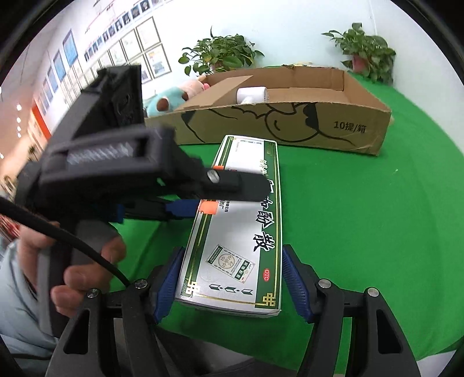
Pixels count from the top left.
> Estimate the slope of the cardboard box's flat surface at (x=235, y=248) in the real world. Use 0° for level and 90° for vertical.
15 degrees.
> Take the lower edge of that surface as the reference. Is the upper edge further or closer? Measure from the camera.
Further.
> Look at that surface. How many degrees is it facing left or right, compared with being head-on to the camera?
4 degrees right.
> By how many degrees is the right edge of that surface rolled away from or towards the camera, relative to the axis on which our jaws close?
2 degrees away from the camera.
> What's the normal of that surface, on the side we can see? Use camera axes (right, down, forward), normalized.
(0.04, -0.70, -0.71)
